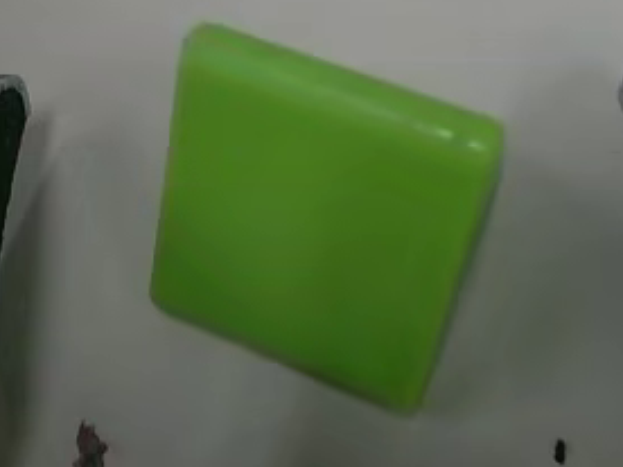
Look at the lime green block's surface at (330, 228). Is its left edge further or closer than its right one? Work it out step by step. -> Normal (right, down, forward): [-0.27, 0.47, -0.84]
Result: further
